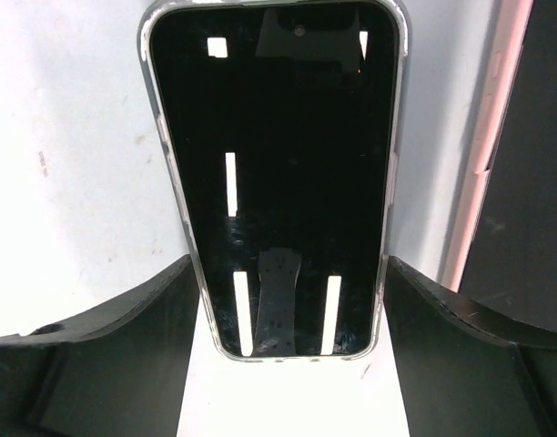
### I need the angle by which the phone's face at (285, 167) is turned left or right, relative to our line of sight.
1 deg left

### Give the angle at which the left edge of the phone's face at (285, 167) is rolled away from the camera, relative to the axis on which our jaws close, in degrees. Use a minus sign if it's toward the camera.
-1

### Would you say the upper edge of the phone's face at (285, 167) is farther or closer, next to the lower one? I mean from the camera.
closer

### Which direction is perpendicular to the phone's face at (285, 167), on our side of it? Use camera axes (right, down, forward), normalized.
[-0.03, 0.48, -0.88]

